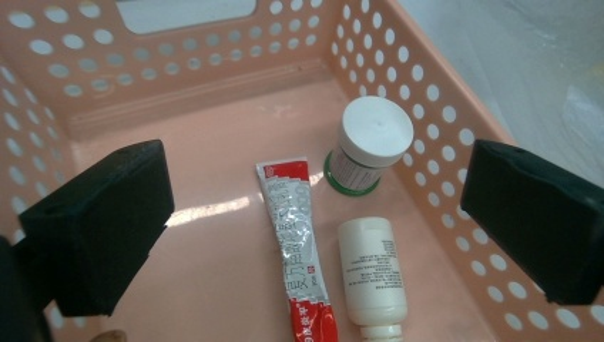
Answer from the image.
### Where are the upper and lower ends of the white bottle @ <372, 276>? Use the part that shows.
<363, 218> and <382, 341>

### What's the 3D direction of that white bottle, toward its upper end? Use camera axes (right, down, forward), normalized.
[-0.08, -0.92, 0.39]

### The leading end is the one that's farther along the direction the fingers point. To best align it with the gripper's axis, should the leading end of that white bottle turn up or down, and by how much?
turn it 49° down

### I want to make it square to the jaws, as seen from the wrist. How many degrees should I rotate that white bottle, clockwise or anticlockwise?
turn it 6° clockwise

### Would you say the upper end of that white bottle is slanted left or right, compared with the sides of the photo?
left

